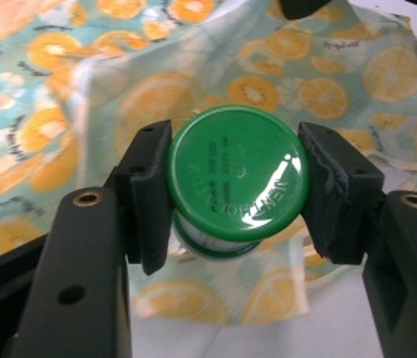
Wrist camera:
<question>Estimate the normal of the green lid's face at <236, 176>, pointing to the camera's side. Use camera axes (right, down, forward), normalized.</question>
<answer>(0.06, -0.31, -0.95)</answer>
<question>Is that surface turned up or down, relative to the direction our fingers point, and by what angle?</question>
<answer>36° up</answer>
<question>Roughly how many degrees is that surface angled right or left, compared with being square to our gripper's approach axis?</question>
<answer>5° right</answer>
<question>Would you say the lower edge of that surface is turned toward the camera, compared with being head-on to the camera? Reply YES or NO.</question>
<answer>YES</answer>
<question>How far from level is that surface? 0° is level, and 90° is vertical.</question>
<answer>10°</answer>
